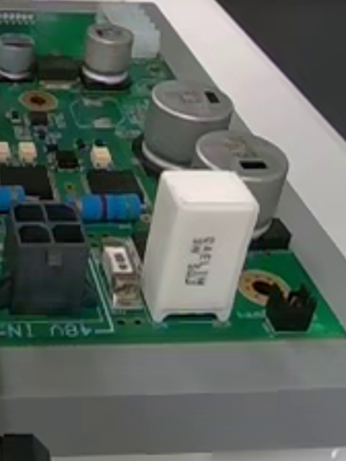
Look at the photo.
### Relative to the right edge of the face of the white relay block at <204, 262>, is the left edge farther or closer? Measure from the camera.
closer

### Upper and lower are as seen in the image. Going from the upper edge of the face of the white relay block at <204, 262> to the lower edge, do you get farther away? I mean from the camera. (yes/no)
yes

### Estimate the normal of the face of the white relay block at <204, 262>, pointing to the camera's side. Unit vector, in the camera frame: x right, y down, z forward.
(0.23, 0.59, -0.77)

